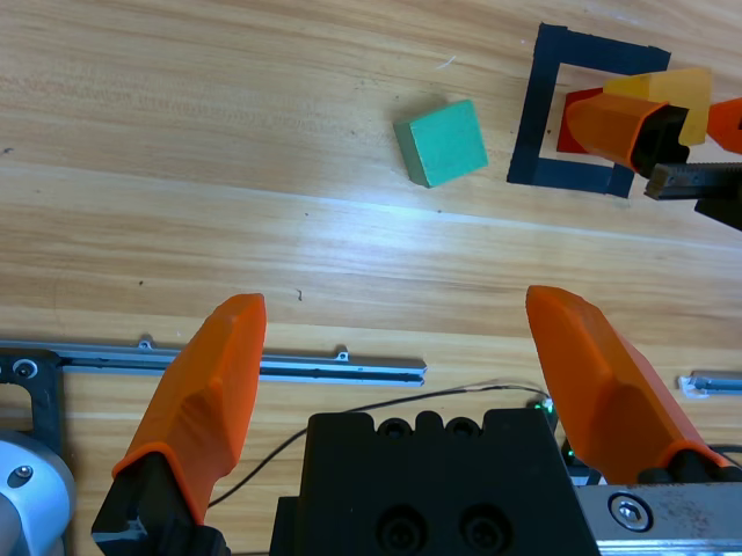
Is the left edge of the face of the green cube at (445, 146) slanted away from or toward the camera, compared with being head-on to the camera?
toward the camera
